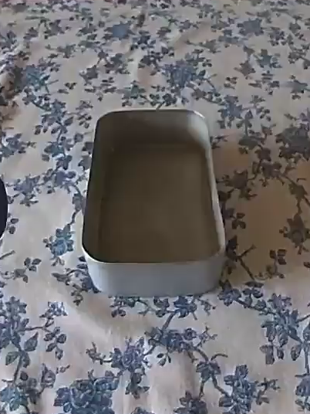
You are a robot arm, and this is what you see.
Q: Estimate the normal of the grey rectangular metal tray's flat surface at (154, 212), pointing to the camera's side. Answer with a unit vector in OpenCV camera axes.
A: (-0.02, -0.65, -0.76)
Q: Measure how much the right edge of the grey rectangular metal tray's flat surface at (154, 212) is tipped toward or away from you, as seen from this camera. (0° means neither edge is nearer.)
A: 2° toward me
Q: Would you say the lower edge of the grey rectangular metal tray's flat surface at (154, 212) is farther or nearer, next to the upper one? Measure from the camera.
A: Nearer
